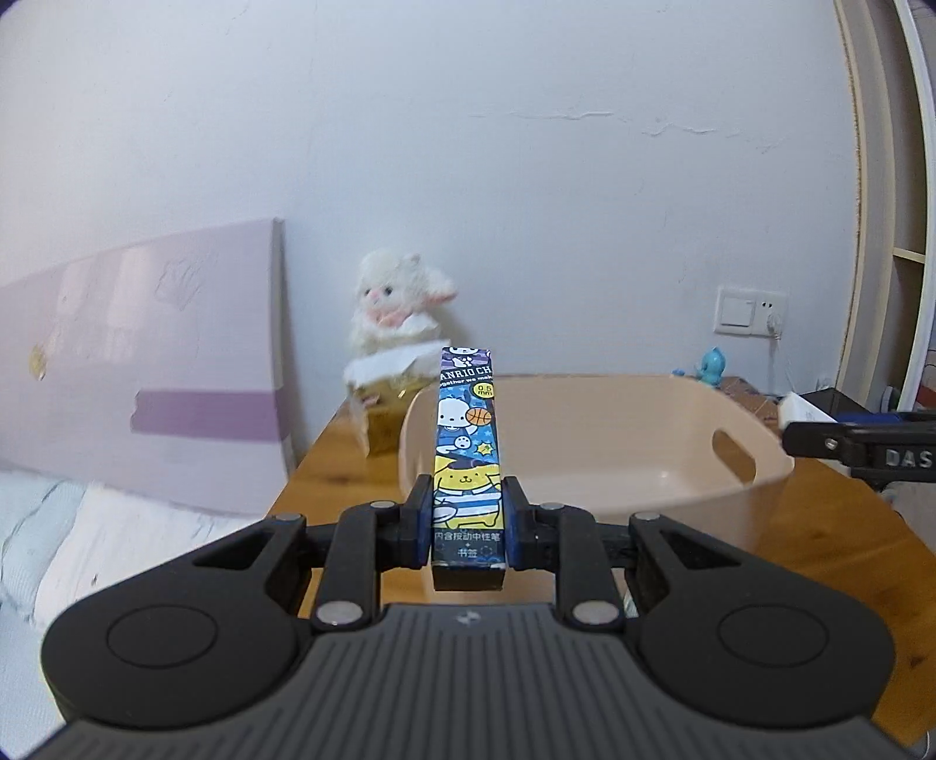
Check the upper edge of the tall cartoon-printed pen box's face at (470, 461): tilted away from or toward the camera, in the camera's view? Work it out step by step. Normal (right, down, forward): [0.02, -0.84, -0.54]
Result: Away.
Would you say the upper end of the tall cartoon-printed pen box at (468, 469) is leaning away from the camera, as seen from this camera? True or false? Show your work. Ends: upper (469, 347); lower (467, 590)
Axis, lower to upper (right, down, forward): [0.01, -0.55, 0.84]
Result: True.
